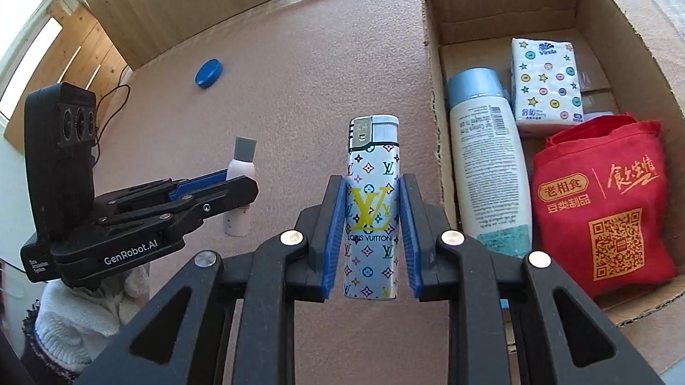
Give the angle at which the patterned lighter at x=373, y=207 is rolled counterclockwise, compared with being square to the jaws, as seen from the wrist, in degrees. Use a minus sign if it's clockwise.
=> -1
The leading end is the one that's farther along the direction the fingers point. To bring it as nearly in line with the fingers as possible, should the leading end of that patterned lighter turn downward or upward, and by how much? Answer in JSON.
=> {"turn": "down", "degrees": 57}
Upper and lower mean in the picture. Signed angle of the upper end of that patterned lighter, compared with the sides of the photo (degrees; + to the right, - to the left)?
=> 1
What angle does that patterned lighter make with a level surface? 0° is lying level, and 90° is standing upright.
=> 15 degrees.
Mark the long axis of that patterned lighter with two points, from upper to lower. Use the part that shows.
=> x=374, y=115 and x=371, y=299
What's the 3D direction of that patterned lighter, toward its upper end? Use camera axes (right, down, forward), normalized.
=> (0.03, -1.00, 0.02)
